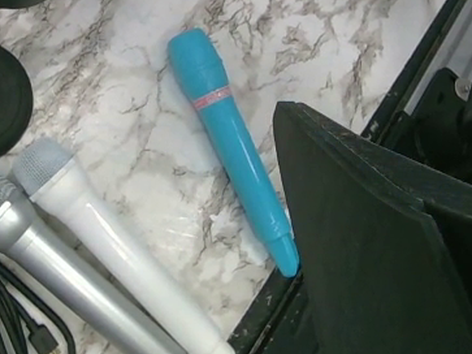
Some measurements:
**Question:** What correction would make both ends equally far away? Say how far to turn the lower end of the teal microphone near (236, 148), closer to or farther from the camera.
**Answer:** turn it closer to the camera by 6 degrees

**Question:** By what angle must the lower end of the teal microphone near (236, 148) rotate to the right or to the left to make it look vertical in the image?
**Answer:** turn it to the left by 25 degrees

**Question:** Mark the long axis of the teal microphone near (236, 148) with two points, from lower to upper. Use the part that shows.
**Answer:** (296, 275) and (181, 33)

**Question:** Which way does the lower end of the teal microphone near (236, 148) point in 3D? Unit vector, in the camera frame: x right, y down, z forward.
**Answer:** (0.42, 0.90, 0.15)

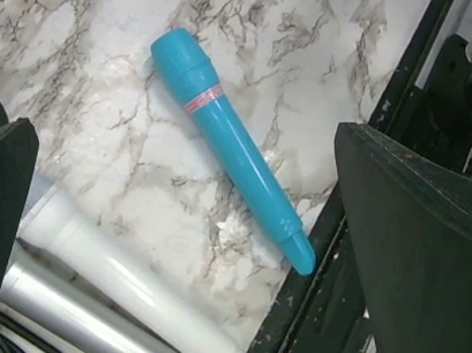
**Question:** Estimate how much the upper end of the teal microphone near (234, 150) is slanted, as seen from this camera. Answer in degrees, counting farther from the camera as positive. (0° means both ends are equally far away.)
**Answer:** -4

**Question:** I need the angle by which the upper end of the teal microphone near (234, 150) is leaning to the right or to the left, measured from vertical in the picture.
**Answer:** to the left by 32 degrees

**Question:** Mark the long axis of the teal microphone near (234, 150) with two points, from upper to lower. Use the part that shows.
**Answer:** (162, 35) and (312, 273)

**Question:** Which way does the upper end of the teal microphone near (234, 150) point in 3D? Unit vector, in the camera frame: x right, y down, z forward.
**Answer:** (-0.53, -0.84, -0.11)

